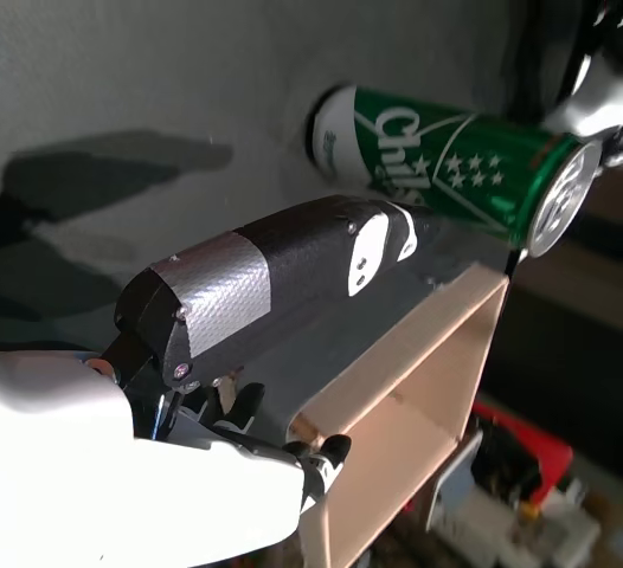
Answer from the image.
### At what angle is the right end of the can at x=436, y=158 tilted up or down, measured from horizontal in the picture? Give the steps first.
Ends: right x=580, y=205; left x=310, y=118
Result: 18° down

